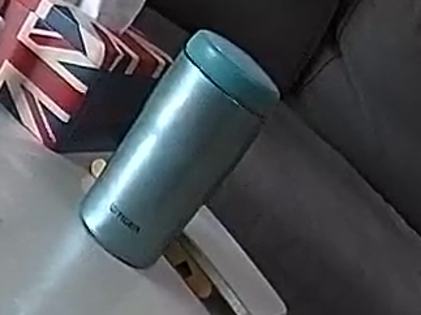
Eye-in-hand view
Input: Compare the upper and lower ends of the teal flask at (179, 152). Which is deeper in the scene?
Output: The lower end
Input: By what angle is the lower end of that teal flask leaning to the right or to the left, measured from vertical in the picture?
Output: To the left by 35°
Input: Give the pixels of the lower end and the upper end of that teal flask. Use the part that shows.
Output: (107, 250) and (246, 54)
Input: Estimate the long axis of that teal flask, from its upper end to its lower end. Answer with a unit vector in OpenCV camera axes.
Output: [-0.60, 0.75, 0.28]
